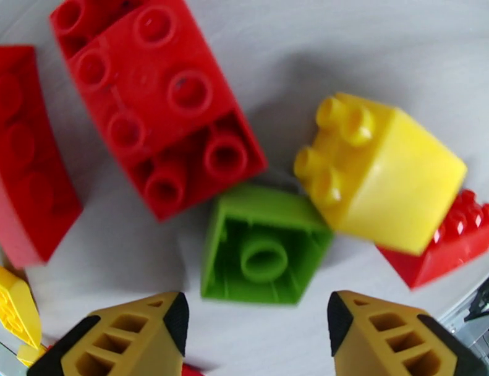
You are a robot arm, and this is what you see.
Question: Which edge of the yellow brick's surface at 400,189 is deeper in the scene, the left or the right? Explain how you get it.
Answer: Normal (right, down, forward): x=0.10, y=0.43, z=-0.90
Result: The right edge.

